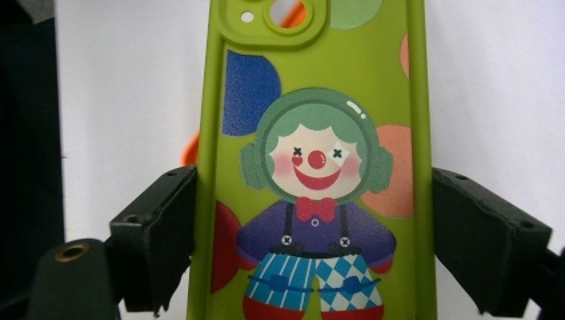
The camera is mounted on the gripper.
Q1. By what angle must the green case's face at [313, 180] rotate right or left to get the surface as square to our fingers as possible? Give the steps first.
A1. Normal (right, down, forward): [0.00, -0.16, -0.99]
Fingers: [-0.01, -0.31, 0.95]
Result: Turn it 1 deg right.

